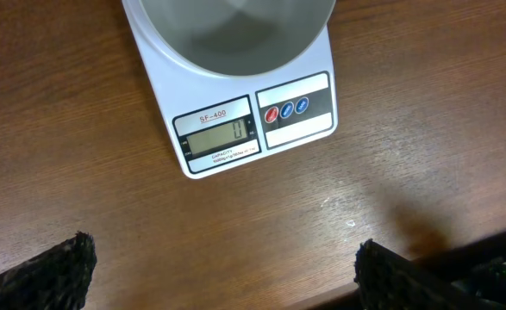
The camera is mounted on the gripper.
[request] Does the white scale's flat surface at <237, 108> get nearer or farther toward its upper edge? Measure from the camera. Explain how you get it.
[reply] Normal (right, down, forward): (0.27, 0.36, -0.90)
Result: nearer
